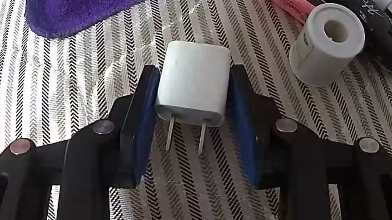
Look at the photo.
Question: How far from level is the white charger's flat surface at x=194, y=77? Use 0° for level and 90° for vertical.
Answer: 7°

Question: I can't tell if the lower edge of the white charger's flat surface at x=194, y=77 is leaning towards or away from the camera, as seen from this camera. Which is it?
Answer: towards

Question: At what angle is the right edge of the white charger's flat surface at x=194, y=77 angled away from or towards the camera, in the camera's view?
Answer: away by 5°

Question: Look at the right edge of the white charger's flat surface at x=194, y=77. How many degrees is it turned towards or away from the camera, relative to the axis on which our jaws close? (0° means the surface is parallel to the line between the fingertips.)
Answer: away by 4°

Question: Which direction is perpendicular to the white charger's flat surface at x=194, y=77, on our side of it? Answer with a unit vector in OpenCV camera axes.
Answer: (0.09, -0.18, -0.98)

